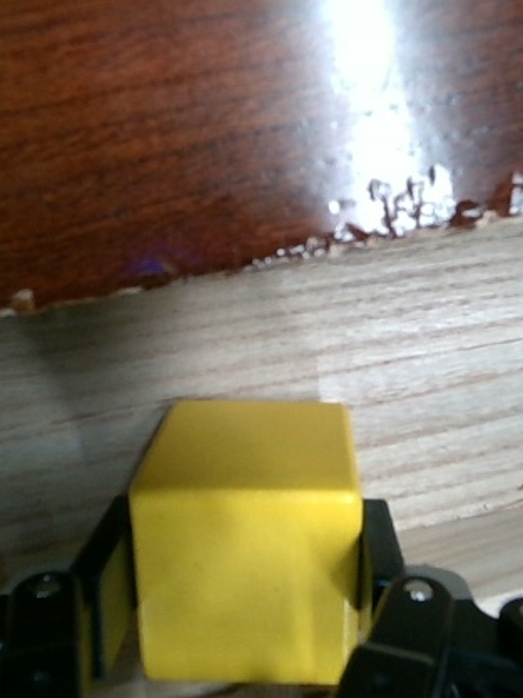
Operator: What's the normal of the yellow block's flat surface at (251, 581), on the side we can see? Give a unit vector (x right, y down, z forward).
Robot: x=-0.09, y=0.24, z=-0.97
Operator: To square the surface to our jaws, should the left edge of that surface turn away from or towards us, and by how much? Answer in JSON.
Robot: {"turn": "towards", "degrees": 3}
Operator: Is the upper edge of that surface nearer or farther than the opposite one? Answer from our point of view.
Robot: Nearer.
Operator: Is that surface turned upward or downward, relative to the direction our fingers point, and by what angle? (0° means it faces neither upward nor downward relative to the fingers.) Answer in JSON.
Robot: {"direction": "down", "degrees": 3}
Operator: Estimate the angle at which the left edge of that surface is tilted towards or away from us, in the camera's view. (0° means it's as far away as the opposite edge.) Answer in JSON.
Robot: {"direction": "away", "degrees": 7}
